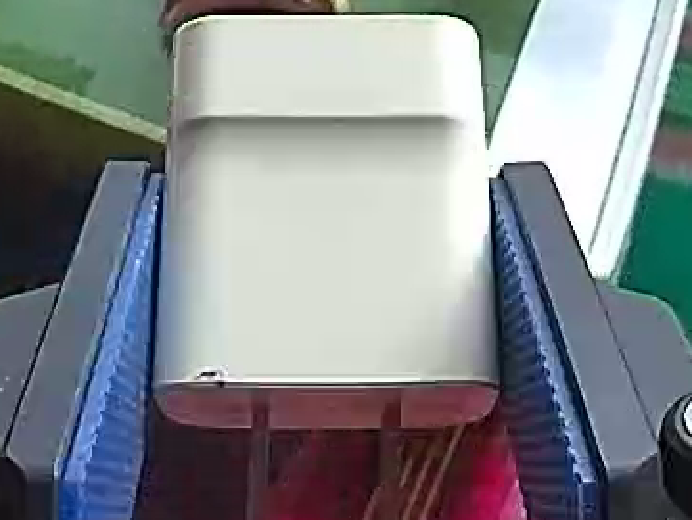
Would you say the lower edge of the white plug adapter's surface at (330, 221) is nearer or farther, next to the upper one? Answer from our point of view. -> Nearer
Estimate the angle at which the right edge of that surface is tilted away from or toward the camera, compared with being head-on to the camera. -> Away by 1°
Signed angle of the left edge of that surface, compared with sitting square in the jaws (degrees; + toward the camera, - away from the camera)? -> 0
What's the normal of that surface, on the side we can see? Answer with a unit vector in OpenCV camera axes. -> x=0.03, y=-0.29, z=-0.96
